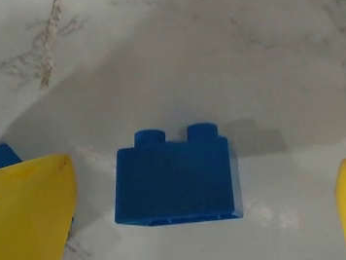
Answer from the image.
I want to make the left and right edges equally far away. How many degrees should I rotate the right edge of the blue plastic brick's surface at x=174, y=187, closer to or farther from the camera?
turn it farther from the camera by 12°
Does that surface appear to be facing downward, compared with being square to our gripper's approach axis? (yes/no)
no
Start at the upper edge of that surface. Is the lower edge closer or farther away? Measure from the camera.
farther away
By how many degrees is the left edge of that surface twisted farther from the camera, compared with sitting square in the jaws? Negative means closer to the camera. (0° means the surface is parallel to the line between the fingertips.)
7
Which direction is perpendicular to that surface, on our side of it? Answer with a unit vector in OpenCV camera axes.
(-0.20, 0.12, -0.97)
